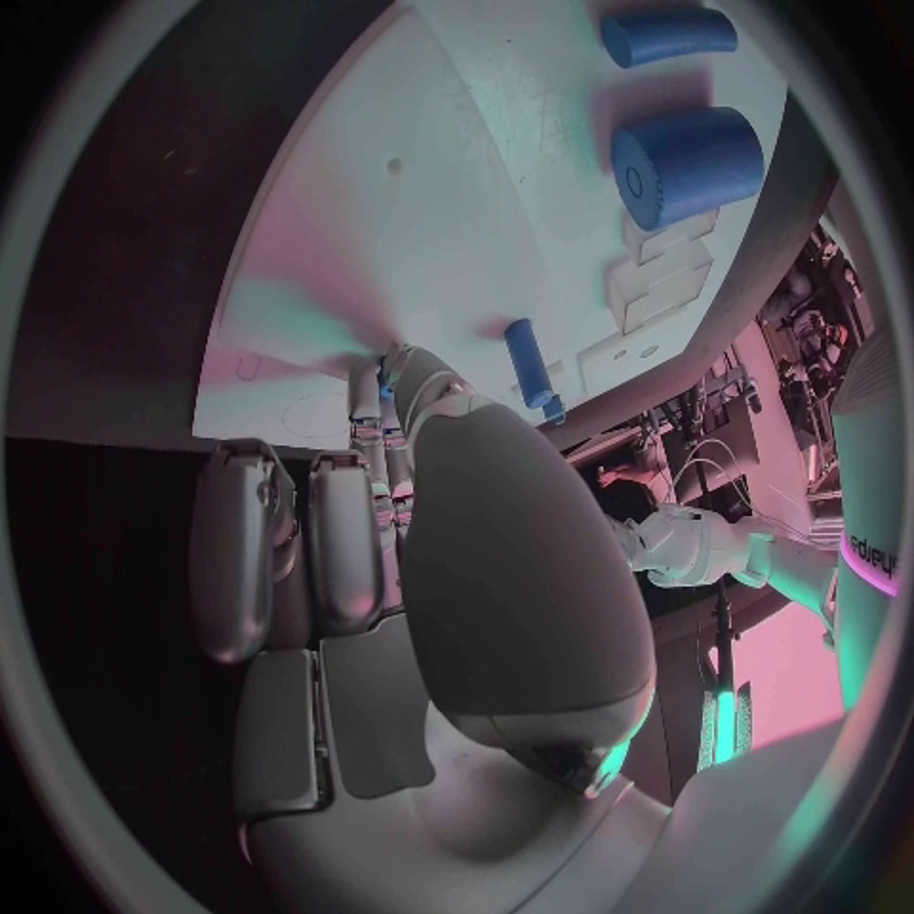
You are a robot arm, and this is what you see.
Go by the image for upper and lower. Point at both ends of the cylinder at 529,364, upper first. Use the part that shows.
515,322 and 542,407

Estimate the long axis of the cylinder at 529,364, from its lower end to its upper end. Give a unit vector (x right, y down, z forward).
x=-0.22, y=-0.94, z=0.26

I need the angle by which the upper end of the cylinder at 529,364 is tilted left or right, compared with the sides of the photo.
left by 18 degrees

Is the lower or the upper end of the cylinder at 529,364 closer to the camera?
the lower end

